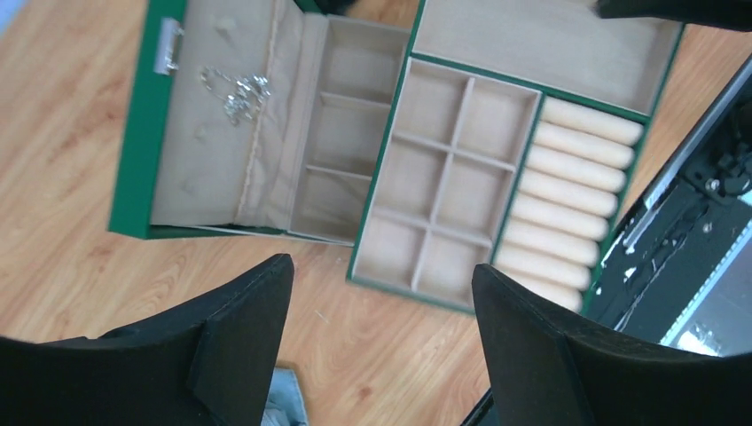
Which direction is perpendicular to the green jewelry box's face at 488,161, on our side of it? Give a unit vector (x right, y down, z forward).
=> [-0.12, 0.05, -0.99]
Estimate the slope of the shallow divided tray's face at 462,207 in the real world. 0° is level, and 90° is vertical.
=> 7 degrees
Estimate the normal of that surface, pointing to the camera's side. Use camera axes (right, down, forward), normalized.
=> [-0.11, 0.05, -0.99]
